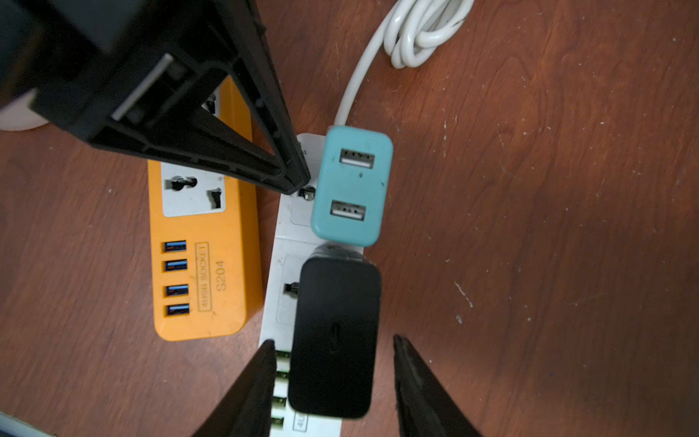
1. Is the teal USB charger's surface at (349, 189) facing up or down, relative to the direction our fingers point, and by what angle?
Up by 28 degrees
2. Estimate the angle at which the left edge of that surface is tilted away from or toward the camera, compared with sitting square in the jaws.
Toward by 1 degree
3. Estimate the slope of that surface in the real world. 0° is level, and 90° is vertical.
2 degrees
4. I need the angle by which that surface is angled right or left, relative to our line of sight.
Right by 4 degrees
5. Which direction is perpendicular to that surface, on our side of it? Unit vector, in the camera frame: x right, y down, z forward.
(0.06, -0.02, -1.00)
